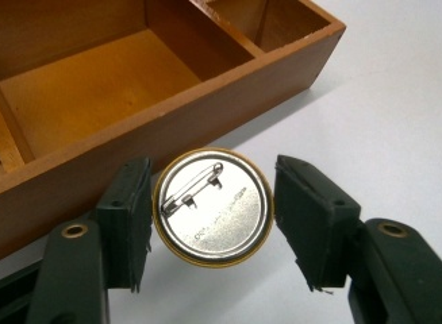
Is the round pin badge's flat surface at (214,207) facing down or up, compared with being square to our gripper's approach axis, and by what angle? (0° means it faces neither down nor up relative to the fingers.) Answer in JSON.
{"direction": "up", "degrees": 33}

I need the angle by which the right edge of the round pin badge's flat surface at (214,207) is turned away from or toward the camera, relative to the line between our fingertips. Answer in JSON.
{"direction": "none", "degrees": 0}

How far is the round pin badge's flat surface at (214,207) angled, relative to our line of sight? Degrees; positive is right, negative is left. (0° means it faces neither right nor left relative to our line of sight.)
6

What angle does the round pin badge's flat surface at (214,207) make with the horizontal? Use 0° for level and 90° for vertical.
15 degrees

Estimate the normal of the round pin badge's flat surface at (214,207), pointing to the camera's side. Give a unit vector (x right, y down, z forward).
(0.12, -0.27, -0.95)

